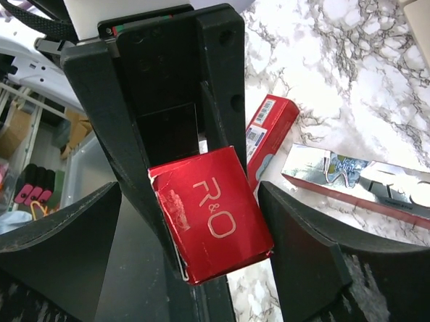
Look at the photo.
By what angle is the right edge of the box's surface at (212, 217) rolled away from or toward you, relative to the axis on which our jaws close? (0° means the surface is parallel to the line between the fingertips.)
away by 1 degree

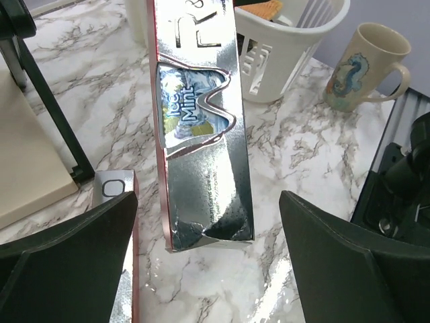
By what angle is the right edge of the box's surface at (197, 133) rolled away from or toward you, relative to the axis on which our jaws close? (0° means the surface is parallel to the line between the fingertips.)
away by 8 degrees

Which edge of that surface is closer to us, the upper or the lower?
lower

